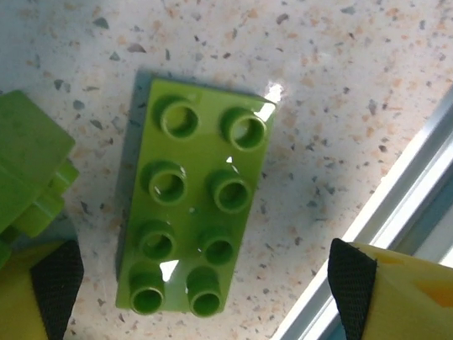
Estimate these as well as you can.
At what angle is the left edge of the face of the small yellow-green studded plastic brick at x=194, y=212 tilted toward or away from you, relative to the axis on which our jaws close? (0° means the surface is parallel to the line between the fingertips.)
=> toward by 11°
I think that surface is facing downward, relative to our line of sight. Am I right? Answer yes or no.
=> yes
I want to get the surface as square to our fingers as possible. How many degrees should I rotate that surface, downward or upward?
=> turn it down by 11°
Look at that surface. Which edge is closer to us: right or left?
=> left
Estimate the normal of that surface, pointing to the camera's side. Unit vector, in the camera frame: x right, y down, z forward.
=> (0.24, 0.36, -0.90)
